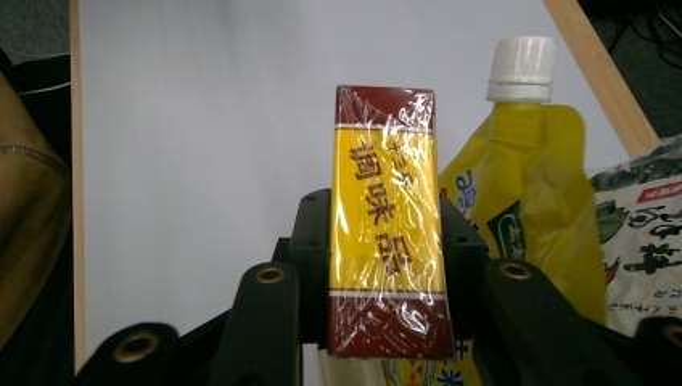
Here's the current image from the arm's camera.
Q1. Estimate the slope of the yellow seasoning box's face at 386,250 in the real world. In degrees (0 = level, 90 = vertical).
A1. 8°.

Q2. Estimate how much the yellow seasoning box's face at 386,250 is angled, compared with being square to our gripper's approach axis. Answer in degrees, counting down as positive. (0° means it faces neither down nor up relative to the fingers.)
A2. -36

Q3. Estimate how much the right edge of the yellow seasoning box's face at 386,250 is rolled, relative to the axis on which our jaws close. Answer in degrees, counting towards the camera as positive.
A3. 1

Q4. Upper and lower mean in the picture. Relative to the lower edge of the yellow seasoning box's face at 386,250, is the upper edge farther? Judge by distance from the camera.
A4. Yes.

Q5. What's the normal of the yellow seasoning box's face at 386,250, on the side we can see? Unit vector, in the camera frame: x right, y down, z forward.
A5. x=-0.01, y=-0.32, z=-0.95

